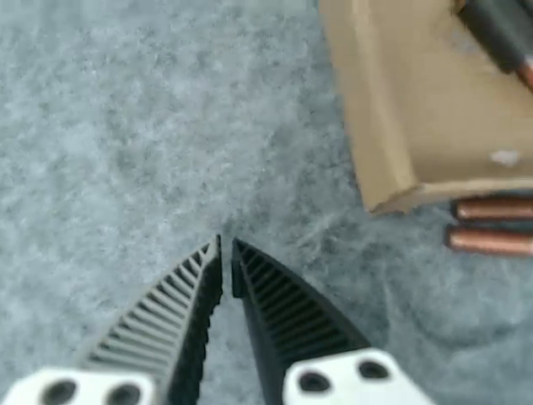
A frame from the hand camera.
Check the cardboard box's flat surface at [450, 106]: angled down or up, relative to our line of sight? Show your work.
Normal (right, down, forward): x=0.01, y=-0.20, z=-0.98
Result: up
